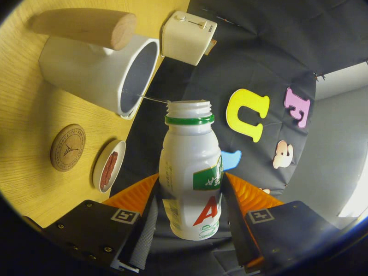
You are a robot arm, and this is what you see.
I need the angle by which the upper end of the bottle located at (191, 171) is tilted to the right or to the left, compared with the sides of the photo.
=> 3 deg to the left
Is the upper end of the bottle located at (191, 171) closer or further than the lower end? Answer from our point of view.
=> Closer
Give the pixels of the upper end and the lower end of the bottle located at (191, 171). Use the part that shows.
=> (188, 100) and (195, 240)
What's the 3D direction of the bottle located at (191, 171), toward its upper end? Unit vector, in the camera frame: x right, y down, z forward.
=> x=-0.04, y=-0.99, z=-0.15
